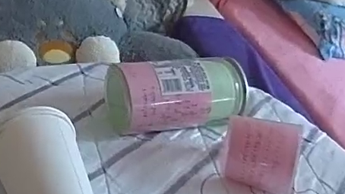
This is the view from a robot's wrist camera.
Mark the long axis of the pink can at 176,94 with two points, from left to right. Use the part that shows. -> 105,100 and 247,89
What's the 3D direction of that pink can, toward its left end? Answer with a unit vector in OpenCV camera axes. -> [-0.90, 0.09, -0.43]
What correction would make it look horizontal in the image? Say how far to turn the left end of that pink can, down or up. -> turn it up by 4°
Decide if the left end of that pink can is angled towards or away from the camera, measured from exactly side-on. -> towards the camera
